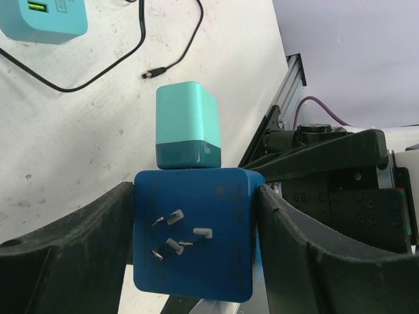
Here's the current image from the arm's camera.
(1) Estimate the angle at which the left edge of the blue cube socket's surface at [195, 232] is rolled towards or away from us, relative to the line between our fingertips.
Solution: 13 degrees away
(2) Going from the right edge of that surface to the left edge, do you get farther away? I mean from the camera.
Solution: yes
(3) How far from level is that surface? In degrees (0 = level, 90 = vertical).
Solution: 70 degrees
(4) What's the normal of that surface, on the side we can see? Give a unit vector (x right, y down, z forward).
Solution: [-0.23, -0.17, -0.96]
